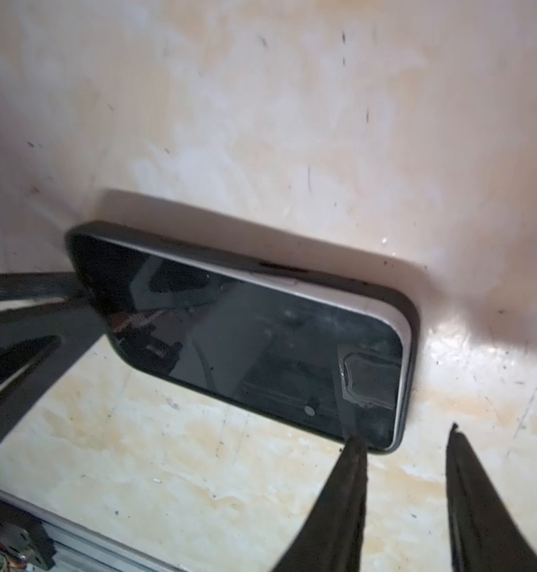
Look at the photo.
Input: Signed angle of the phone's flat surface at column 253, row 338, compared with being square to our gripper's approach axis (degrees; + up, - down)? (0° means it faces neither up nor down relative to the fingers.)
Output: 0
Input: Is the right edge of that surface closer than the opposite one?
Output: yes
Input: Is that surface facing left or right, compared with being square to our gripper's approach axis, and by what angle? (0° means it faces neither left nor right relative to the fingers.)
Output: 15 degrees left
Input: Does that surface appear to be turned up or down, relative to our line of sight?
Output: down
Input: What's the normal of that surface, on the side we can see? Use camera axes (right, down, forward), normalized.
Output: (-0.57, 0.45, -0.69)
